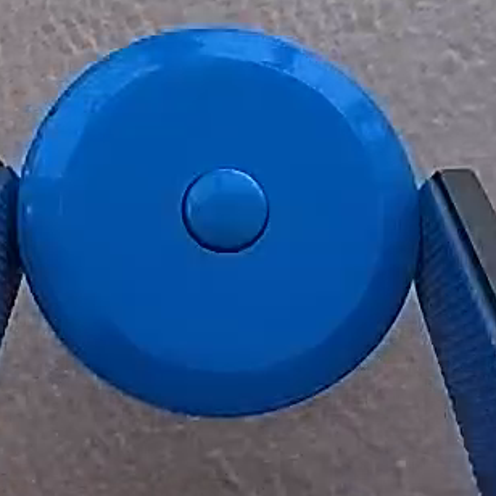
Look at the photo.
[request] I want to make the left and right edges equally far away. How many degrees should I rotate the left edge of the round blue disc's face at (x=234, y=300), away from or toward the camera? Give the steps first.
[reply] Normal (right, down, forward): x=0.10, y=-0.07, z=-0.99
Result: Turn it away from the camera by 5°
